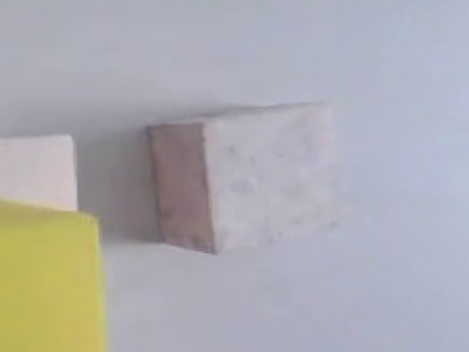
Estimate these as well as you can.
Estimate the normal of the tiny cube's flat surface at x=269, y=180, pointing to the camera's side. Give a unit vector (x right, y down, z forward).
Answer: (0.47, 0.02, -0.88)
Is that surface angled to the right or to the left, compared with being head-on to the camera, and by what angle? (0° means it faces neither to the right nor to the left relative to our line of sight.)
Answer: To the right by 30 deg
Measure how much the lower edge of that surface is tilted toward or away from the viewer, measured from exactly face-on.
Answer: Away from the viewer by 2 deg
